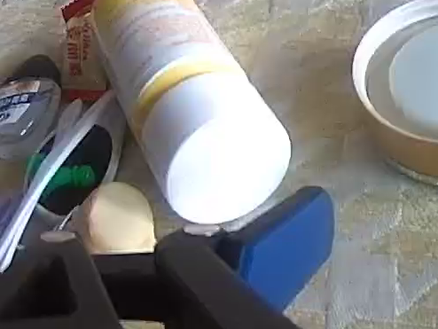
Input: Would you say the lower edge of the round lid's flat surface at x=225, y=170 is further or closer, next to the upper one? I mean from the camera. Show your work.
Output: Normal (right, down, forward): [0.35, 0.63, -0.70]
Result: Further.
